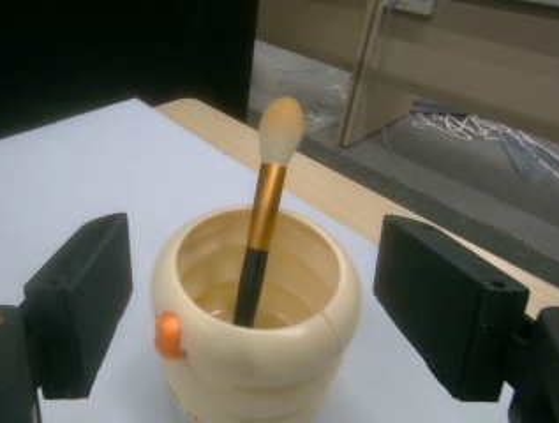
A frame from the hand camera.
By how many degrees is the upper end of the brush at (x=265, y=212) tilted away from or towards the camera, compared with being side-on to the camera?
2 degrees towards

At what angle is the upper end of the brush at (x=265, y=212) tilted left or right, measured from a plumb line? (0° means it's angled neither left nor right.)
4 degrees right

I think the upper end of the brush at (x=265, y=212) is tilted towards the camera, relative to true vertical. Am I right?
no

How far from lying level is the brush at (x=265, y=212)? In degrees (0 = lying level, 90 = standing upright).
52 degrees

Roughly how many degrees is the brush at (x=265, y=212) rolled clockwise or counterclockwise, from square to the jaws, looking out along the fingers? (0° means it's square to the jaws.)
11 degrees clockwise

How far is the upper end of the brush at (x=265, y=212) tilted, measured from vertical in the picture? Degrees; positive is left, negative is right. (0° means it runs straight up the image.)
-12

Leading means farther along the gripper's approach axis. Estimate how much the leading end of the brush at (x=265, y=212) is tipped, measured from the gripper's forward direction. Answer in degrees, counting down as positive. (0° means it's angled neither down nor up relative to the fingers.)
-75

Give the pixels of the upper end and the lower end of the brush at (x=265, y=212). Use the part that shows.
(x=288, y=97) and (x=242, y=326)

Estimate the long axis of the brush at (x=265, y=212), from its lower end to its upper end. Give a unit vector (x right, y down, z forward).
[0.20, -0.98, -0.02]

